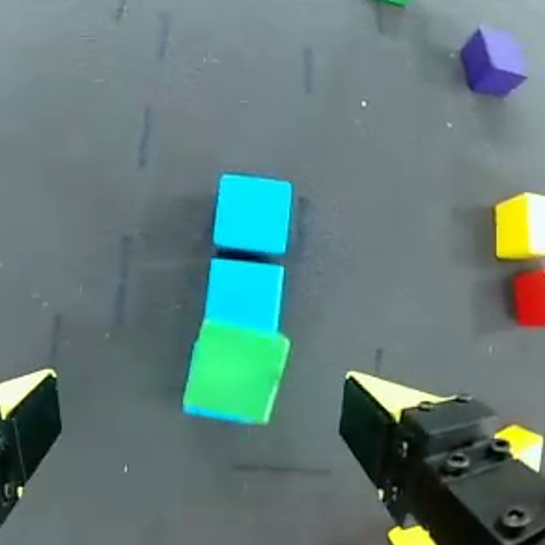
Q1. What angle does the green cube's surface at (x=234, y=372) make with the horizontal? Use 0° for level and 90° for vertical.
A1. 0°

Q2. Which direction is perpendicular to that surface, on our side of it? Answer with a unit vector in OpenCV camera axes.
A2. (0.10, -0.06, -0.99)

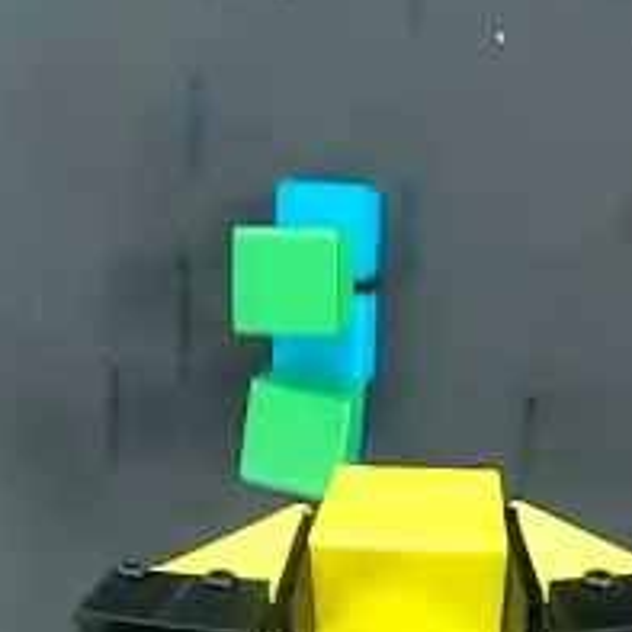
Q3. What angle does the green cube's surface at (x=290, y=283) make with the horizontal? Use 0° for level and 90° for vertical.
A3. 1°

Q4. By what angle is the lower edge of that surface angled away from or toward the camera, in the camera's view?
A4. 2° away from the camera

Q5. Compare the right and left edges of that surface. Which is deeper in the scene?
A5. the left edge

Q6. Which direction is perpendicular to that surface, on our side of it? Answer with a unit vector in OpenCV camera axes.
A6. (-0.23, 0.09, -0.97)

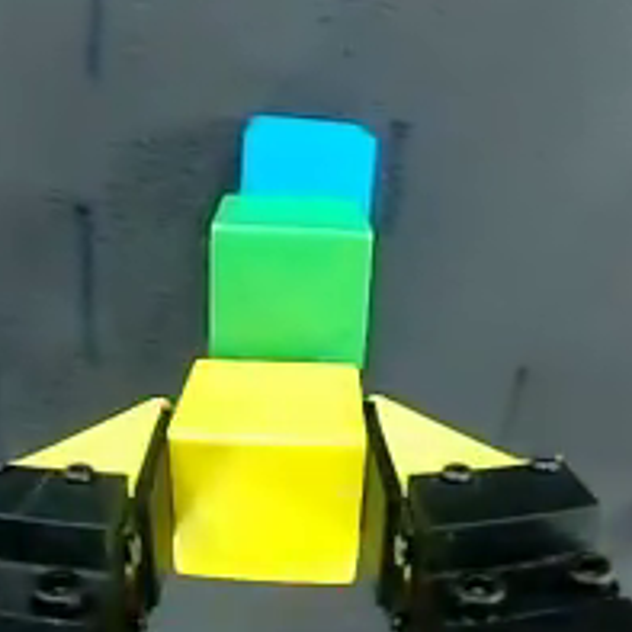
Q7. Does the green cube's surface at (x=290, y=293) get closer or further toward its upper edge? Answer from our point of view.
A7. closer

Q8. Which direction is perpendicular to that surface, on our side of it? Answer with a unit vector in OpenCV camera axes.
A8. (0.05, 0.34, -0.94)

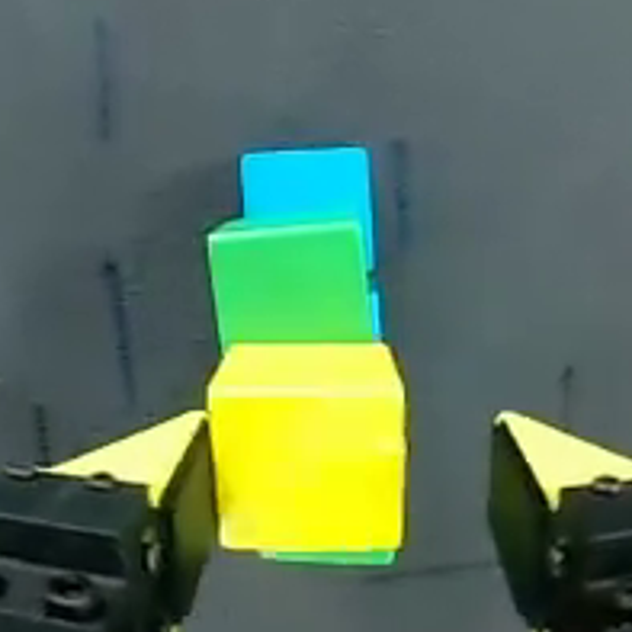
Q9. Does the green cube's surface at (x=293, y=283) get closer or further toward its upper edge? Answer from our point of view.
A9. closer

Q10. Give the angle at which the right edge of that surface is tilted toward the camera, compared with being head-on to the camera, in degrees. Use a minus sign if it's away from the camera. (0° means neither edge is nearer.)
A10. 4

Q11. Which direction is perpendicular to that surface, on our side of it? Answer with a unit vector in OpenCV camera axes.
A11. (-0.03, 0.19, -0.98)

